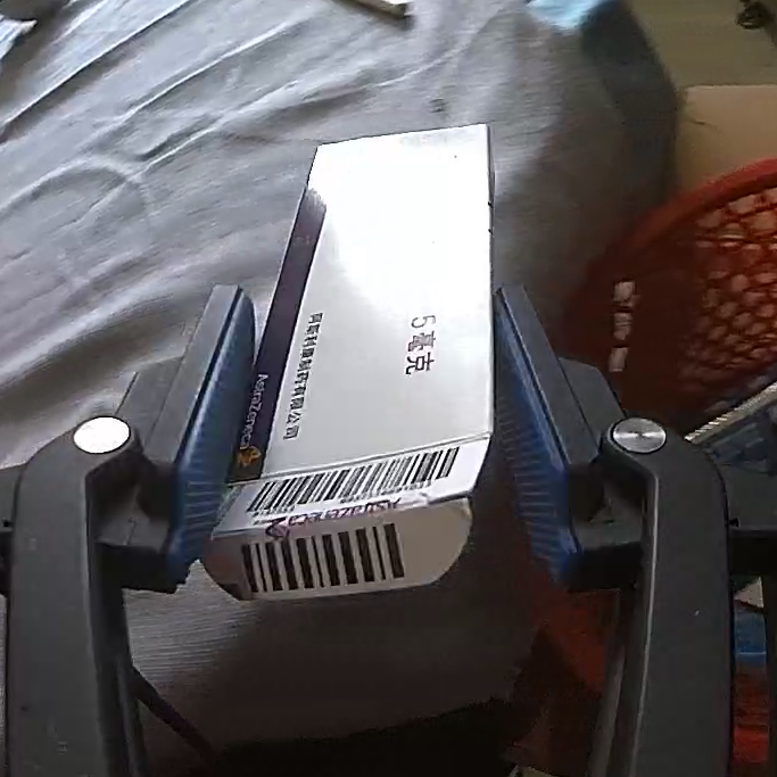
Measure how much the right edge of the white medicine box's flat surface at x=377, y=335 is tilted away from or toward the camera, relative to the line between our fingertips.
toward the camera by 13°
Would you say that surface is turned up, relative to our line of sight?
yes
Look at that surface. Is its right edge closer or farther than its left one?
closer
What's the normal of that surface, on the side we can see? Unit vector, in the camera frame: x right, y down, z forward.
(-0.20, -0.64, -0.74)
